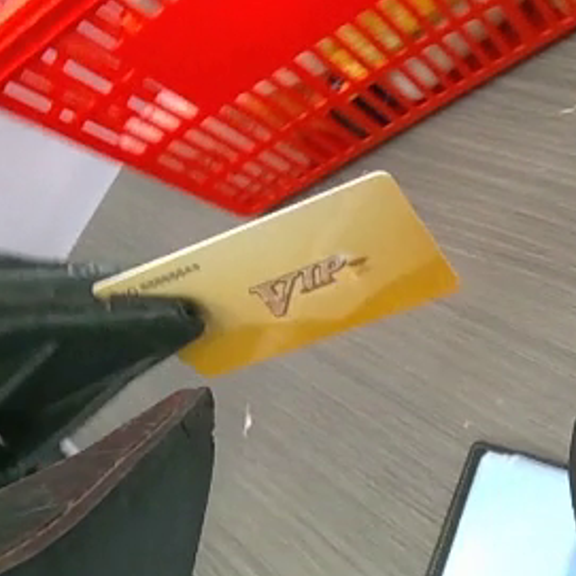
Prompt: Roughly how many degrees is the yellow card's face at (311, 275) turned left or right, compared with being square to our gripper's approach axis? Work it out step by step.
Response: Normal (right, down, forward): (-0.11, 0.68, -0.72)
Fingers: (0.09, -0.75, 0.66)
Result: left by 1 deg

